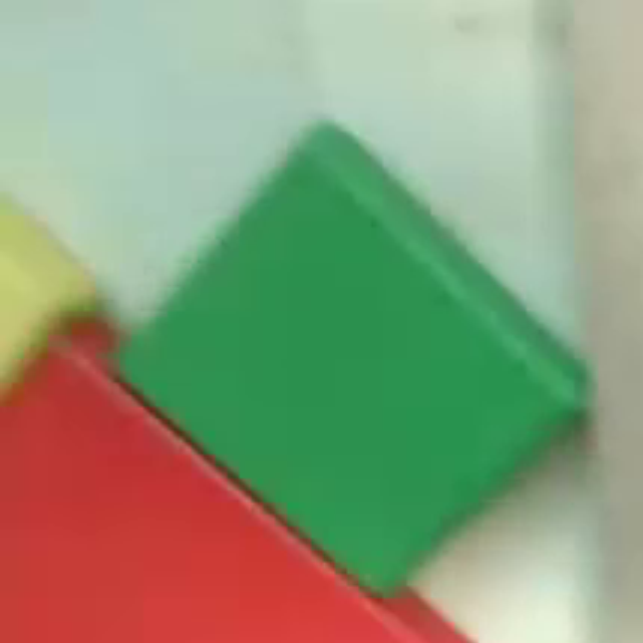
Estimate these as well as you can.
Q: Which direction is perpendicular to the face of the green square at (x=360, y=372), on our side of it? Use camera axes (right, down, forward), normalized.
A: (-0.37, 0.24, -0.90)
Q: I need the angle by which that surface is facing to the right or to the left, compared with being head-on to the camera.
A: Left by 21 degrees.
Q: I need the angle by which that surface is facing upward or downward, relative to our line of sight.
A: Down by 17 degrees.
